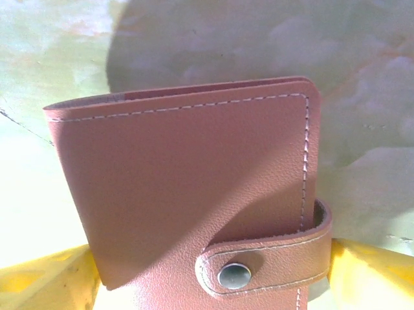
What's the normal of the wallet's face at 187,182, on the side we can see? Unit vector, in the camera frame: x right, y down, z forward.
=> [0.03, 0.37, -0.93]
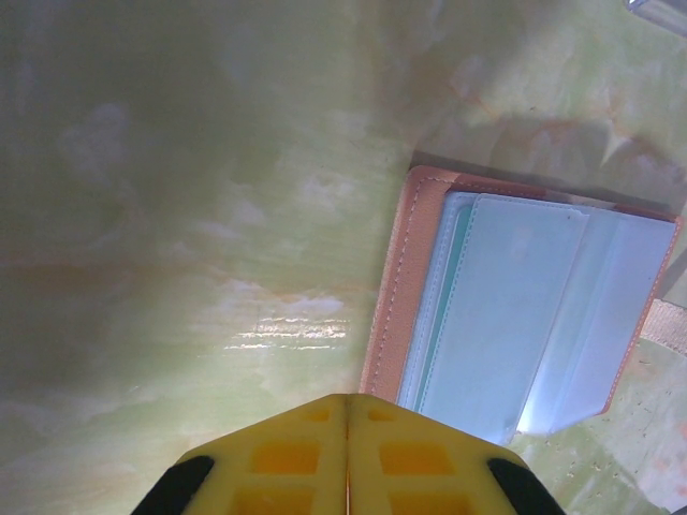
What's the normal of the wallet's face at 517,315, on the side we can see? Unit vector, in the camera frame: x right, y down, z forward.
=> [0.45, 0.32, -0.83]
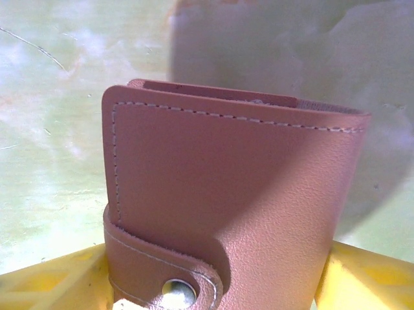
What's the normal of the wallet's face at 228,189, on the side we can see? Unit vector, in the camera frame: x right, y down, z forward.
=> [-0.19, 0.29, -0.94]
